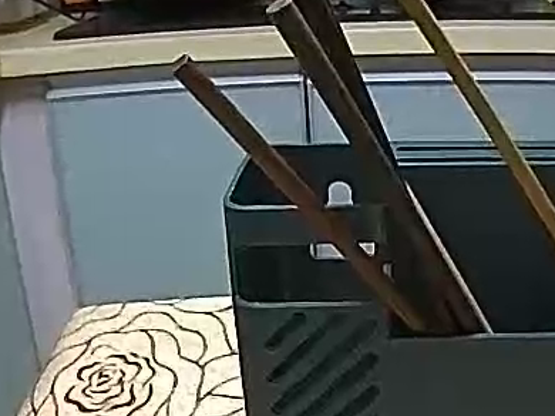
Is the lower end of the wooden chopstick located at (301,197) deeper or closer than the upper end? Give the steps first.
Ends: lower (423,333); upper (178,61)
Axis, upper to lower (right, down, forward): (0.60, 0.65, 0.47)
Result: Deeper.

